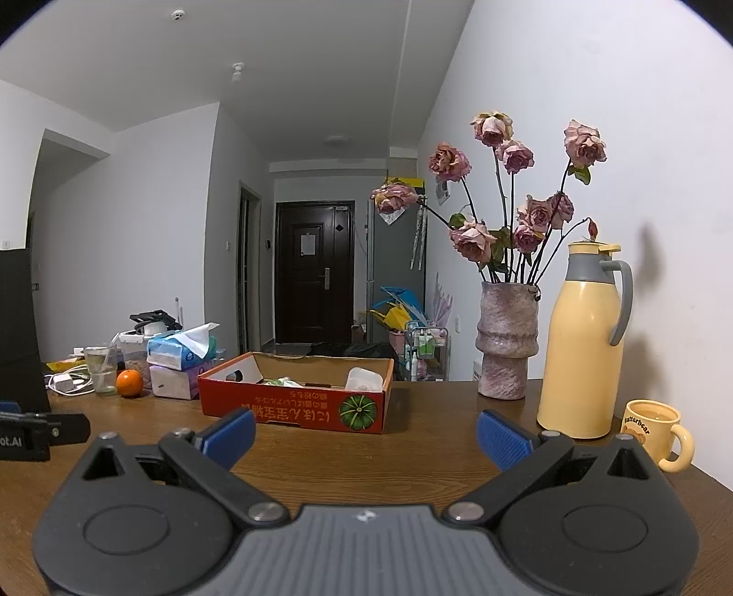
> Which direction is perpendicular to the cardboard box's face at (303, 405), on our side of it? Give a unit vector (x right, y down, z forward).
(-0.12, 0.09, -0.99)
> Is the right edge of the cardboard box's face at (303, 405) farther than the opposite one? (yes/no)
no
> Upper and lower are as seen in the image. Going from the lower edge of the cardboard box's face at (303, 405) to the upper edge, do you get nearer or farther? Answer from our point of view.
nearer
